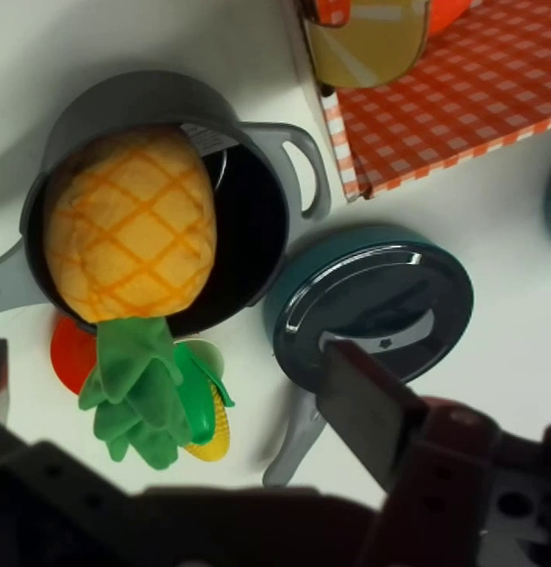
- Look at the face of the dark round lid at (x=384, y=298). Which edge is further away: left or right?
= right
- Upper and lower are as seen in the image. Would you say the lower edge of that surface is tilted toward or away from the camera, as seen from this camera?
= away
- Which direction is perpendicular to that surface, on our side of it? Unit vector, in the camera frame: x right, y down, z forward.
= x=0.33, y=0.47, z=-0.82
